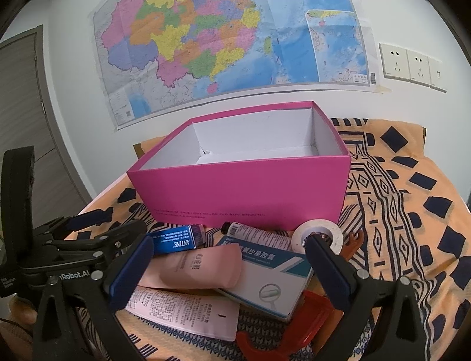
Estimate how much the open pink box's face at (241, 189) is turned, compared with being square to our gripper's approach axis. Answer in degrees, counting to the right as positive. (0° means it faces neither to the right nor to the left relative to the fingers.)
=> -17
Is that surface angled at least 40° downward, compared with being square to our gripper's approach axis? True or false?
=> false
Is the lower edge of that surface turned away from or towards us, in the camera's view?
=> away from us
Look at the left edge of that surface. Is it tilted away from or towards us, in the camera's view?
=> away from us
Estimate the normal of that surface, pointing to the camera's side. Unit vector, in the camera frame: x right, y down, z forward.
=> [-0.23, 0.59, -0.77]
